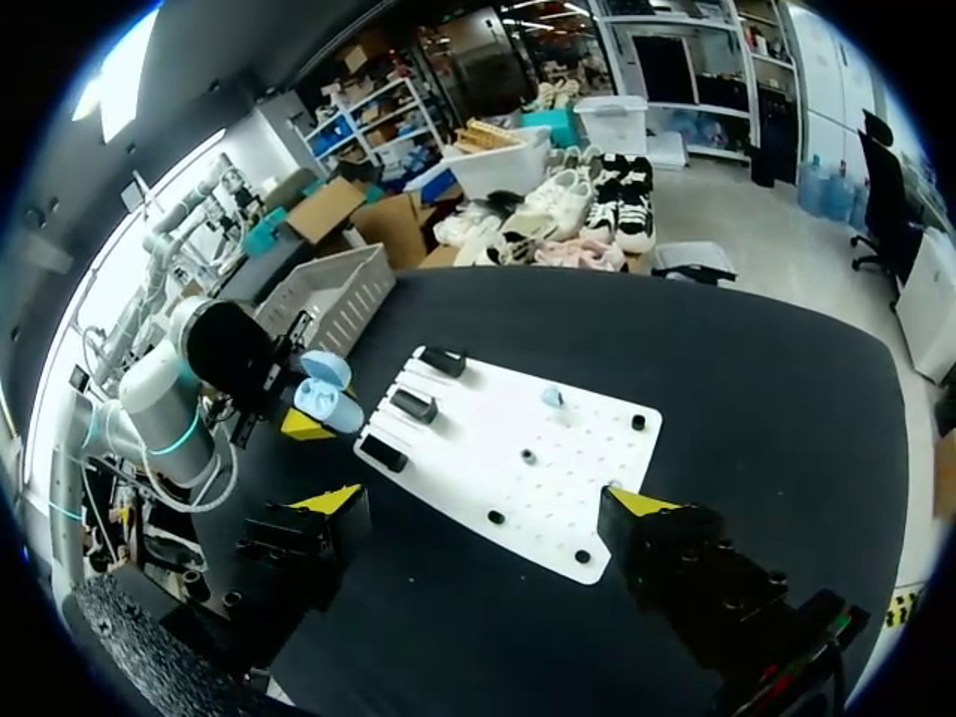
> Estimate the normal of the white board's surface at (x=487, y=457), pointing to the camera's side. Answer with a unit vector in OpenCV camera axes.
(-0.36, -0.58, -0.73)
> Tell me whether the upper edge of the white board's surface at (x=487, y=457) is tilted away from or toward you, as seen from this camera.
away
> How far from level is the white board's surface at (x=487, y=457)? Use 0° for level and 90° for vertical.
0°
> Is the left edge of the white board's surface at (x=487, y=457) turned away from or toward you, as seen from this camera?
away
